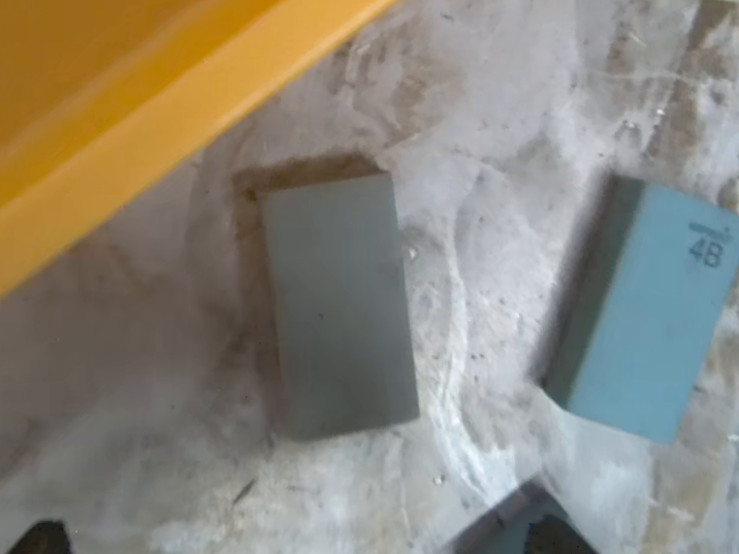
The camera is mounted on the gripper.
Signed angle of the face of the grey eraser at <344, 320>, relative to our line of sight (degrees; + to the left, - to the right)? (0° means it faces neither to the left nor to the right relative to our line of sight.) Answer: -10
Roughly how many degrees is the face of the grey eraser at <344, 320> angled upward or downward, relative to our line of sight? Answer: 15° downward.
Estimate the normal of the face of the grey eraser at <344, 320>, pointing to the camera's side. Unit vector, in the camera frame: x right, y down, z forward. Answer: [0.20, 0.20, -0.96]
